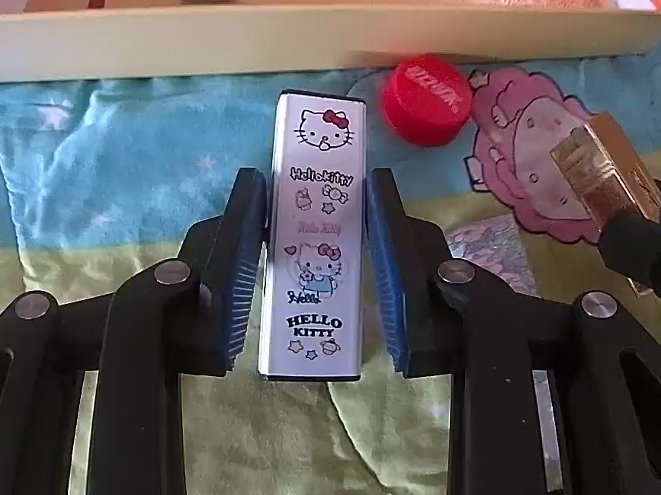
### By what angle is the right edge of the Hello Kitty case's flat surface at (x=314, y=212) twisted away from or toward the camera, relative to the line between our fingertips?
Away from the camera by 10°

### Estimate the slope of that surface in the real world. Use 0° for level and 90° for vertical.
6°

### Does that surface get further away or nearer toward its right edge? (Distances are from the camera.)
Further away

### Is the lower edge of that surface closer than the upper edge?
Yes

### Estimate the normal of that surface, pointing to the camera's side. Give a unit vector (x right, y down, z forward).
(0.20, -0.15, -0.97)

